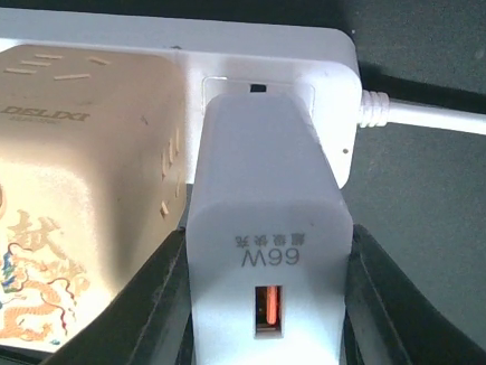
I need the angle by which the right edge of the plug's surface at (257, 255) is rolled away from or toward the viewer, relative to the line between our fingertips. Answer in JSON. {"direction": "away", "degrees": 6}
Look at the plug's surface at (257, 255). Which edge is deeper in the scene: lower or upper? the lower edge
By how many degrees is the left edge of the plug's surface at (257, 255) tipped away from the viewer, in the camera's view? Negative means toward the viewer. -7
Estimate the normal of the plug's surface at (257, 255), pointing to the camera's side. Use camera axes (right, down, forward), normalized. (0.06, 0.49, -0.87)
